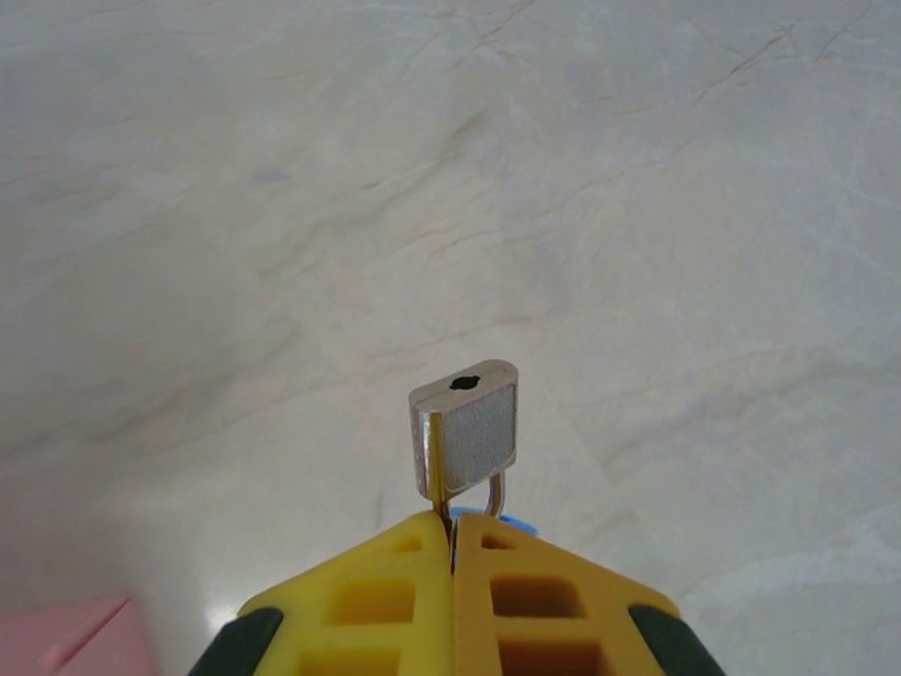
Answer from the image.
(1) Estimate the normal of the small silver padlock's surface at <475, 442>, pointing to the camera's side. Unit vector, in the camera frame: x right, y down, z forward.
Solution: x=0.60, y=0.26, z=-0.75
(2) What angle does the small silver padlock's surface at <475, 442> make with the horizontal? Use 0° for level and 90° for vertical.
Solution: 39°.
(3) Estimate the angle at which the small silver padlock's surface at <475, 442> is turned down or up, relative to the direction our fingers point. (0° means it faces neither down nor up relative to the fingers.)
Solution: Up by 7°.
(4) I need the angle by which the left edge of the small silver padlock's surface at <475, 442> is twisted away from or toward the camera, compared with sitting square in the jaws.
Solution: Toward the camera by 37°.
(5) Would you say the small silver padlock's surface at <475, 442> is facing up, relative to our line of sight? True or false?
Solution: False.
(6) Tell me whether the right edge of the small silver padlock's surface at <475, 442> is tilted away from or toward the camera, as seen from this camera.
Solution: Away from the camera.
